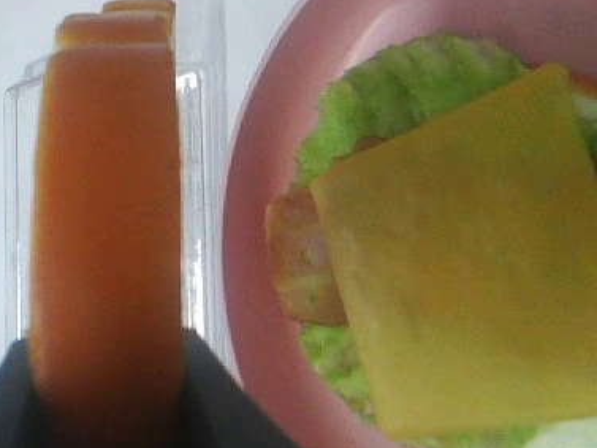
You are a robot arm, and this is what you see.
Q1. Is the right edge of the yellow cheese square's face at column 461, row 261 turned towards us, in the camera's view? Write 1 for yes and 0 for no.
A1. 1

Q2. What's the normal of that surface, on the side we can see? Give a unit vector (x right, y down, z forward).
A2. (-0.72, 0.04, -0.69)

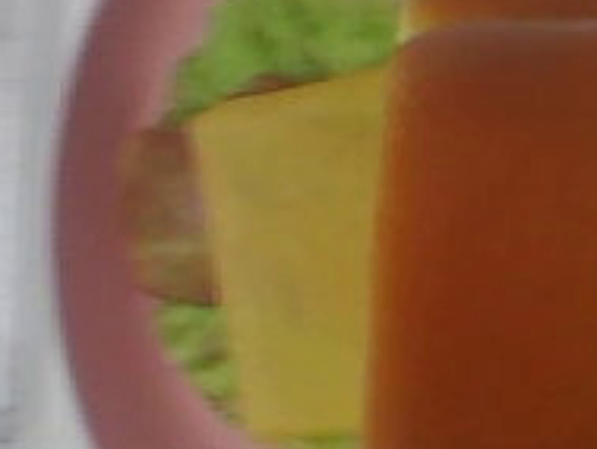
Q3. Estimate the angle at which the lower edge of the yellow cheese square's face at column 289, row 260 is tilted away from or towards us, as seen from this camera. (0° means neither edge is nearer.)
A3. 6° away from us.

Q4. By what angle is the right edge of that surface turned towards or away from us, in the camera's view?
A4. 43° towards us.

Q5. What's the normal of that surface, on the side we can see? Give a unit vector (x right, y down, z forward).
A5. (-0.67, 0.06, -0.74)

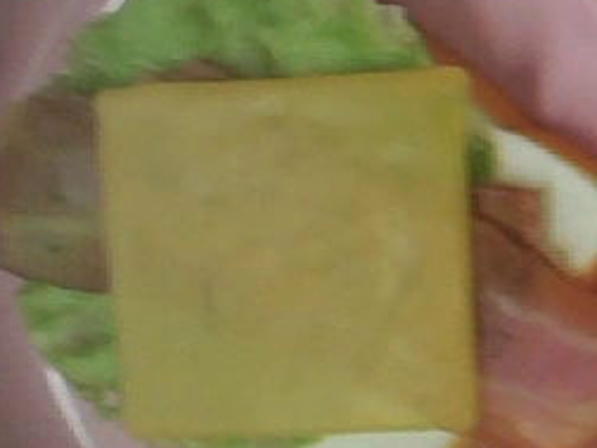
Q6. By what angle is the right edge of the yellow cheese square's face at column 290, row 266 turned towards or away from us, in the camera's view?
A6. 29° towards us.

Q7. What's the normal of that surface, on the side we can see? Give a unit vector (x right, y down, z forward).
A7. (-0.48, 0.14, -0.87)

